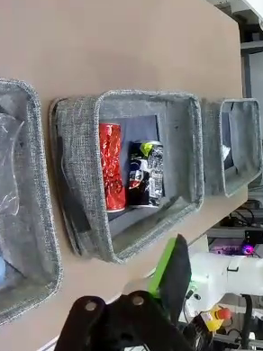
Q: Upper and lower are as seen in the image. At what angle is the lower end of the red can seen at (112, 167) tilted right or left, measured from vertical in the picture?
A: 5° right.
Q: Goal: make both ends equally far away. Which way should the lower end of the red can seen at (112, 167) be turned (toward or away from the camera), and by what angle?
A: 0°.
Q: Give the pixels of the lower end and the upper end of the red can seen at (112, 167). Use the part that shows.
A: (116, 211) and (109, 122)
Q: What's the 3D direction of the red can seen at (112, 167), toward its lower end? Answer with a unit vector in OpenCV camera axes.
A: x=0.09, y=1.00, z=0.04
